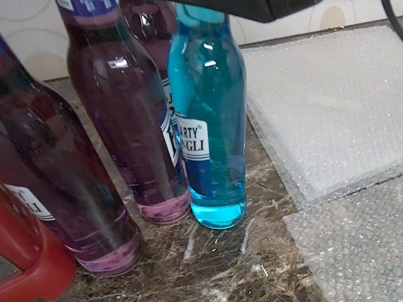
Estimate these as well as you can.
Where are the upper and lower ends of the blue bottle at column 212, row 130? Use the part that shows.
column 196, row 5 and column 223, row 228
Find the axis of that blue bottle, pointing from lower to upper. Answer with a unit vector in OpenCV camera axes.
(-0.09, -0.78, -0.62)
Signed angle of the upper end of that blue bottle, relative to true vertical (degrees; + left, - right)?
-2
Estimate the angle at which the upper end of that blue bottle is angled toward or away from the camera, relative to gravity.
4° away
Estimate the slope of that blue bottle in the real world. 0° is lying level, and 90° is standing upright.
86°
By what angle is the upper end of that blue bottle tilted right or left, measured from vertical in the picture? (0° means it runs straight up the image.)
7° left
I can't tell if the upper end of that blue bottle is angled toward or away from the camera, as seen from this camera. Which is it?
Toward
